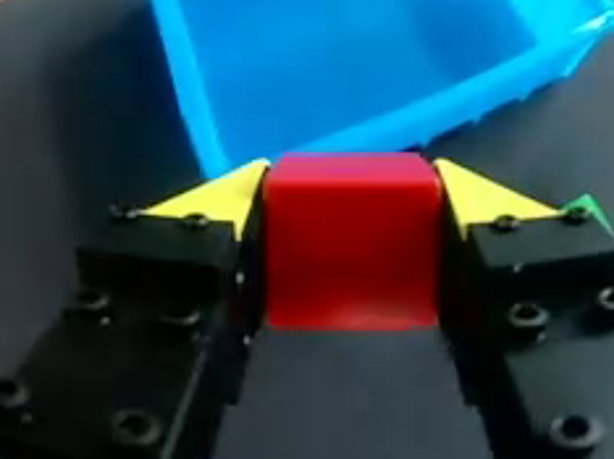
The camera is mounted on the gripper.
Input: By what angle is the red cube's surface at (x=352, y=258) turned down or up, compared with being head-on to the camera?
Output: 27° down
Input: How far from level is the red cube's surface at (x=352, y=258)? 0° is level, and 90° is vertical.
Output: 36°
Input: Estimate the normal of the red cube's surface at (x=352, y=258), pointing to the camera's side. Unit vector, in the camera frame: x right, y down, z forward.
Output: (-0.10, 0.40, -0.91)
